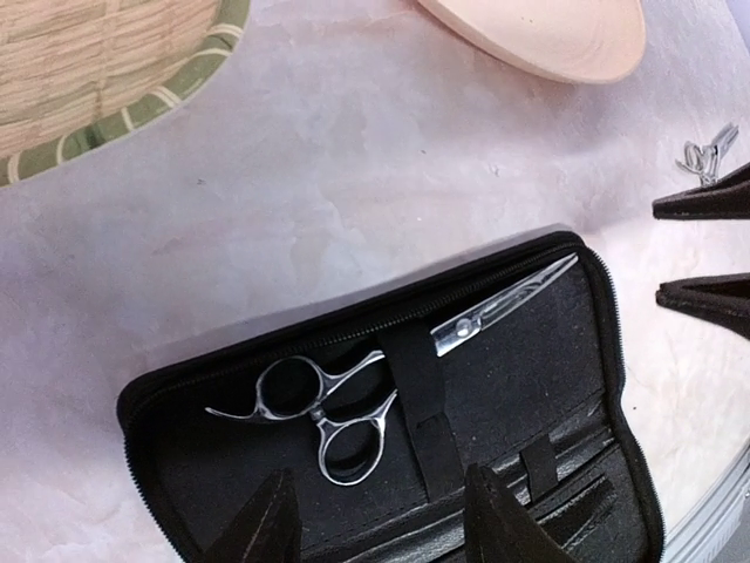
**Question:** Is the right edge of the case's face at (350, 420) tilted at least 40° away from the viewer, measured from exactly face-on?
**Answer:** No

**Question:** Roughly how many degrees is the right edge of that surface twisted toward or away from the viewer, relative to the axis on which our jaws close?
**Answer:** Away from the viewer by 19°

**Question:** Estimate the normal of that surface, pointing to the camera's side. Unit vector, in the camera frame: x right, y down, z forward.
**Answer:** x=0.32, y=0.00, z=-0.95

